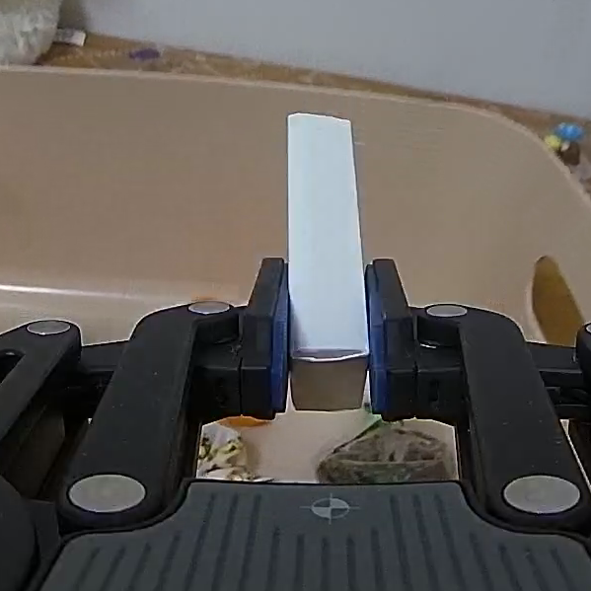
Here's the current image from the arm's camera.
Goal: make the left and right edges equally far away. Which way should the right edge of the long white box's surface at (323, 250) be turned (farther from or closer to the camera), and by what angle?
Turn it 7° closer to the camera
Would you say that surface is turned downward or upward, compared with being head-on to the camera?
Up
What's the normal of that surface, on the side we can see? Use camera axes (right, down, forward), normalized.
x=0.06, y=-0.51, z=-0.86
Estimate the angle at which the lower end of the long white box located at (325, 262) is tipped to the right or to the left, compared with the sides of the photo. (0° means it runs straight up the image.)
1° right
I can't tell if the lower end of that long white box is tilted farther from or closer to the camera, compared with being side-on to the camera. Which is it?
Closer
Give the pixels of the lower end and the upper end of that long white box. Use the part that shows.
(329, 411) and (322, 112)
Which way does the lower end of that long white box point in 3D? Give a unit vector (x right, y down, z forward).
x=0.00, y=0.87, z=-0.50
